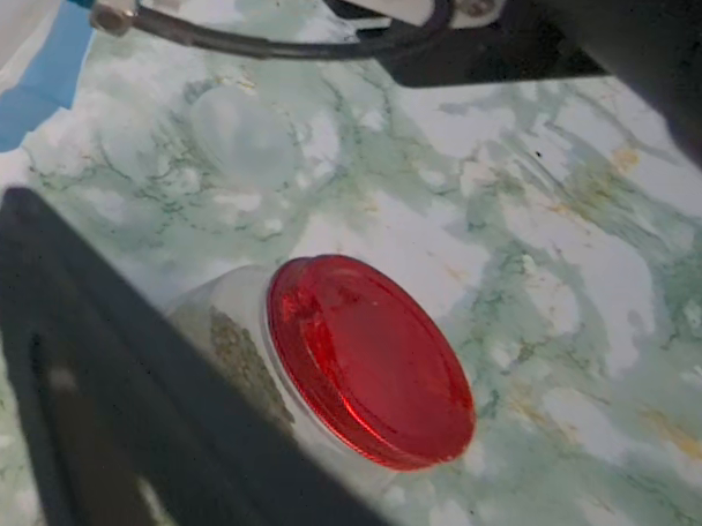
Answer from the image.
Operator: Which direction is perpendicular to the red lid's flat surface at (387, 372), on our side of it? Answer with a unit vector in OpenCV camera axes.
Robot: [0.60, -0.31, -0.74]
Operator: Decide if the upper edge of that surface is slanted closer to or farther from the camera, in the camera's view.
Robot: Farther from the camera.
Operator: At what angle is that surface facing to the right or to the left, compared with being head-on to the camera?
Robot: 39 degrees to the right.
